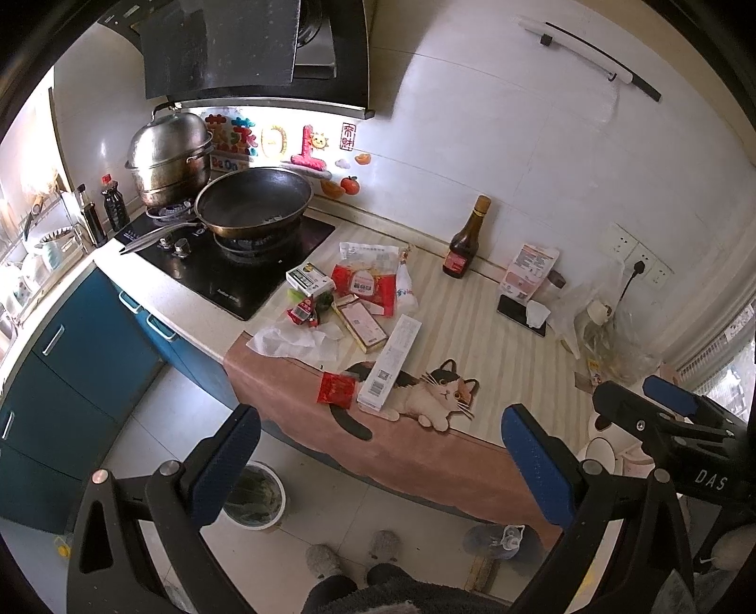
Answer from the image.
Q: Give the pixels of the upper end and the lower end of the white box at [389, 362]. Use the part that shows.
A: [412, 317] and [367, 407]
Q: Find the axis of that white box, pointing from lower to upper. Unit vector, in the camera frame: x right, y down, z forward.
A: [0.41, -0.65, 0.64]
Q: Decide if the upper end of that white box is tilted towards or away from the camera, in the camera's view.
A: Away.
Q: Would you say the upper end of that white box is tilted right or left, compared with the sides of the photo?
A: Right.
